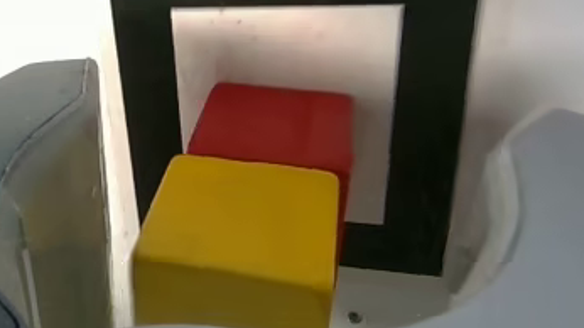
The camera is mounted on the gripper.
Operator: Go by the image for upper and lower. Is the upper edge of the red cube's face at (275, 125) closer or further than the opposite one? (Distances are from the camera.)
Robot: further
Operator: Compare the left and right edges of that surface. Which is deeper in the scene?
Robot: the right edge
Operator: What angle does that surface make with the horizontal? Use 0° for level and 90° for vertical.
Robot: 88 degrees
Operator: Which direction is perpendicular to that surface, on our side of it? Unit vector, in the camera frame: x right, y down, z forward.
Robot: (0.10, -0.83, -0.56)
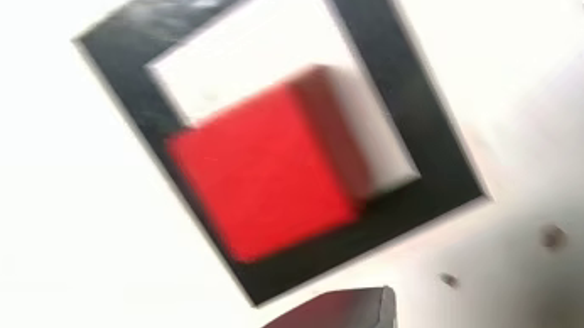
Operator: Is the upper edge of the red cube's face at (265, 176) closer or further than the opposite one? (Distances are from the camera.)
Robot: closer
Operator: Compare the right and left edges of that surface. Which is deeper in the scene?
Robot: the left edge
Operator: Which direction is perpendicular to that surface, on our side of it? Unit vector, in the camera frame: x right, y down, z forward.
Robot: (-0.22, 0.25, -0.94)
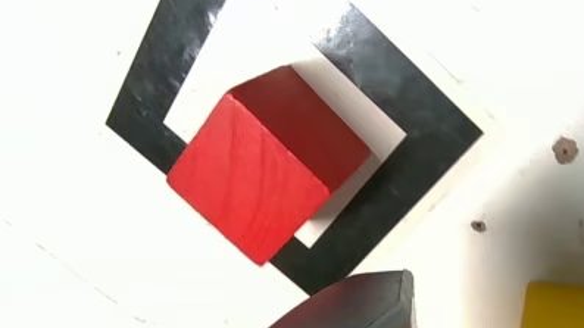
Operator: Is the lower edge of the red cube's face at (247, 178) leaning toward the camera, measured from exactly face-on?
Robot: no
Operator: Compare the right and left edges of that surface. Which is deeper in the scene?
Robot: the left edge
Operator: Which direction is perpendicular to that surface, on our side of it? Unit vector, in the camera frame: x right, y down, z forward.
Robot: (-0.38, 0.30, -0.87)
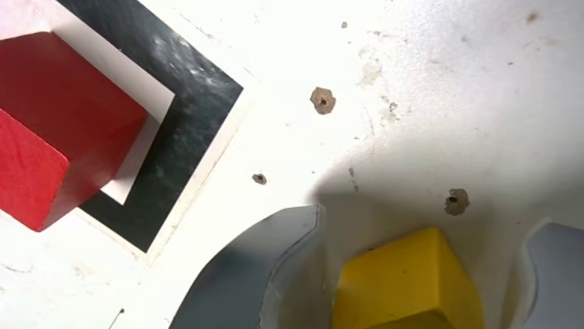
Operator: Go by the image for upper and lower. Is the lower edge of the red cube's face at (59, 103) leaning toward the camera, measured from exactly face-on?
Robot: yes
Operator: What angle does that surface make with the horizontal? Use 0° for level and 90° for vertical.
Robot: 90 degrees
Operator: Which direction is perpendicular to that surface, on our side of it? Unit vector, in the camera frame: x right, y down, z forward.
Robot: (0.61, -0.61, -0.50)
